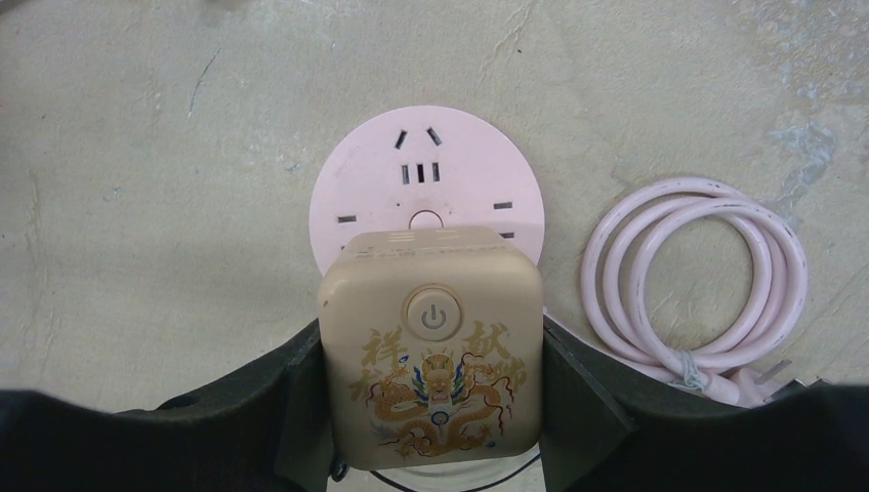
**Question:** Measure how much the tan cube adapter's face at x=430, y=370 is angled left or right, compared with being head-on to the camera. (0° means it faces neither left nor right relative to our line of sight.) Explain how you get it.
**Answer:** Normal (right, down, forward): [0.03, 0.15, -0.99]
Result: right by 1 deg

